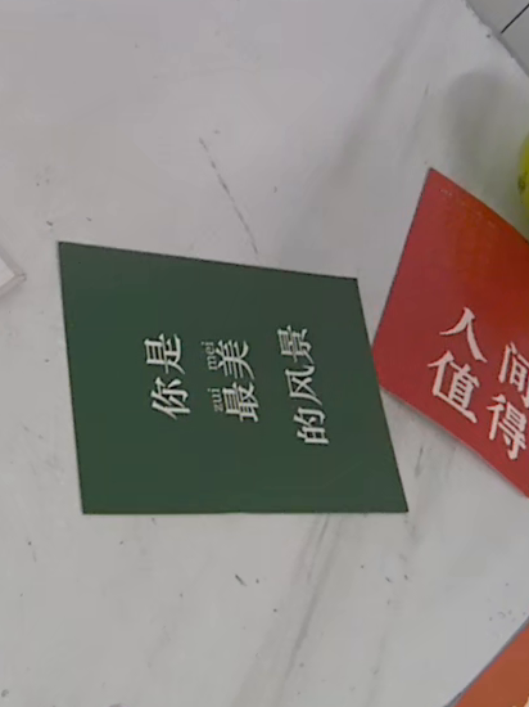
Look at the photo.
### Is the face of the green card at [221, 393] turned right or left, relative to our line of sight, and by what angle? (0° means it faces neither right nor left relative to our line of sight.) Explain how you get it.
Normal (right, down, forward): [0.54, -0.42, -0.73]
Result: right by 33°

